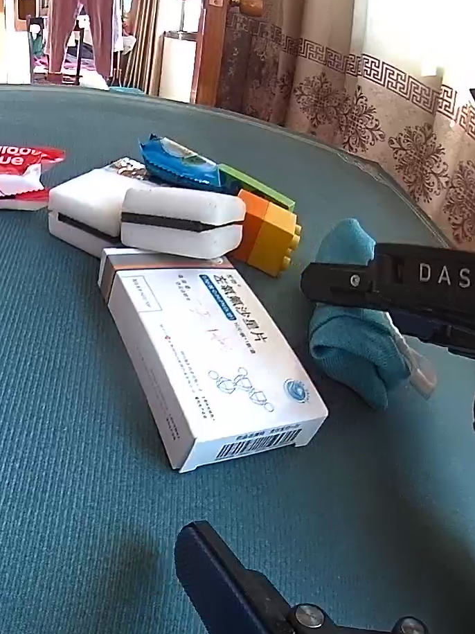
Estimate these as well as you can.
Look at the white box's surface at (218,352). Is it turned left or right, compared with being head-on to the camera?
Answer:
Right
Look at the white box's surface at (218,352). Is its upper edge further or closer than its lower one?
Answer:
Further
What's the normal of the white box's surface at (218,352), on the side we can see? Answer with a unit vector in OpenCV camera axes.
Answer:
(0.37, -0.72, -0.58)
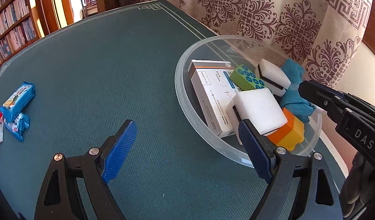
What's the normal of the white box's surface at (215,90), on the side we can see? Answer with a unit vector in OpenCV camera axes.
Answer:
(0.25, -0.52, -0.82)
